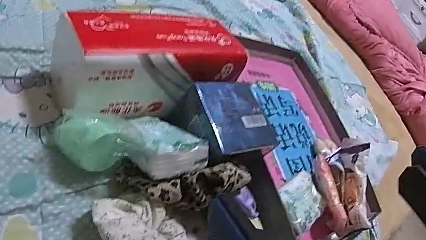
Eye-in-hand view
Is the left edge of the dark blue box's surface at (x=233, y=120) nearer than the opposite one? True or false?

True.

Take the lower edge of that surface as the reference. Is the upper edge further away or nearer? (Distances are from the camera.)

Further away.

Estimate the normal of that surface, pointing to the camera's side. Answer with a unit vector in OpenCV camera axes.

x=0.51, y=-0.52, z=-0.69

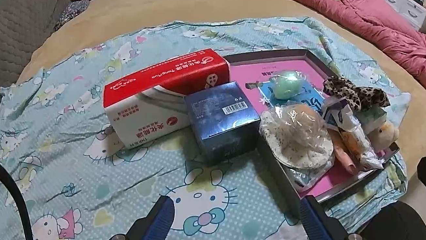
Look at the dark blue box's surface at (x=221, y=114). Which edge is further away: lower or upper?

The upper edge.

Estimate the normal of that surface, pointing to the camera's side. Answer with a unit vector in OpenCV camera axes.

x=-0.05, y=-0.61, z=-0.79

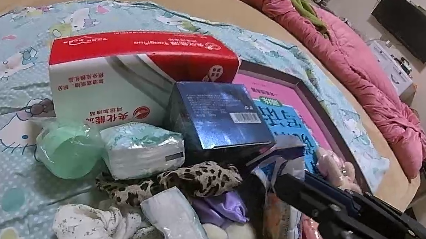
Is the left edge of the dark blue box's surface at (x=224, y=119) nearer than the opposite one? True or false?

True.

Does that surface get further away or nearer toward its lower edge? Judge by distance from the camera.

Nearer.

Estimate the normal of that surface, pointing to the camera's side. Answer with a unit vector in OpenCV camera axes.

x=0.37, y=-0.63, z=-0.68

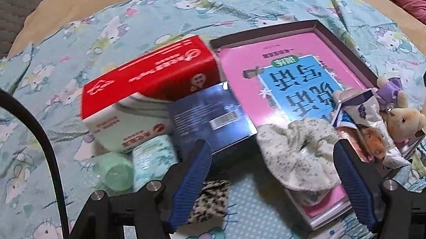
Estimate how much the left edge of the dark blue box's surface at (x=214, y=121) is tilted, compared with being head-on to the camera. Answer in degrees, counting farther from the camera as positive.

8

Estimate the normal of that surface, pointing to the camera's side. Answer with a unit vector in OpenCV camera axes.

x=-0.12, y=-0.46, z=-0.88

